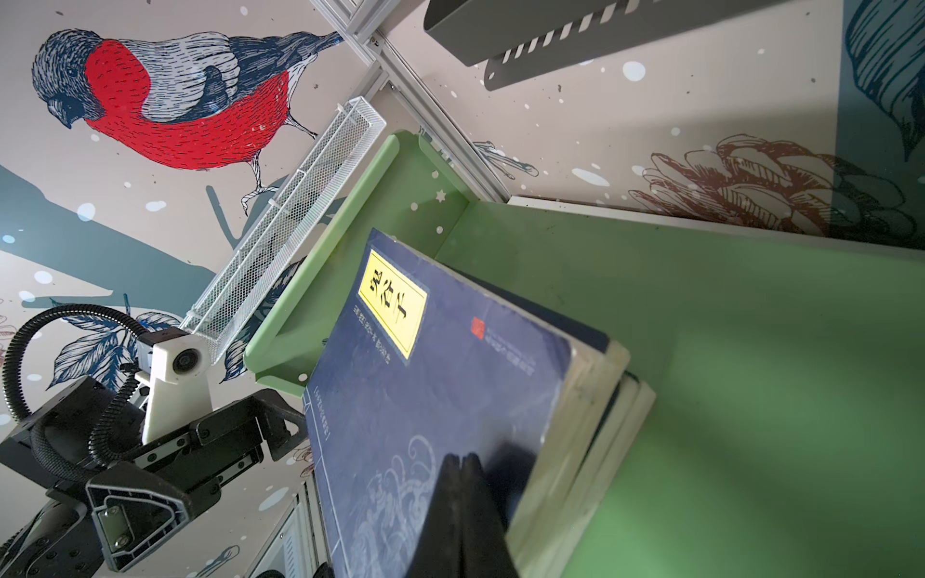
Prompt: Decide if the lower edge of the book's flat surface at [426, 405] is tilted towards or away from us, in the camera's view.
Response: towards

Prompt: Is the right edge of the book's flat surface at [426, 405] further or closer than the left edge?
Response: closer

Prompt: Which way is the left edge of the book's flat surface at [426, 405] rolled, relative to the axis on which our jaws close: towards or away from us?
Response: away

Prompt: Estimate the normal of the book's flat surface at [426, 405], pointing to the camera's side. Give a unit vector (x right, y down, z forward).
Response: (-0.75, -0.30, -0.59)

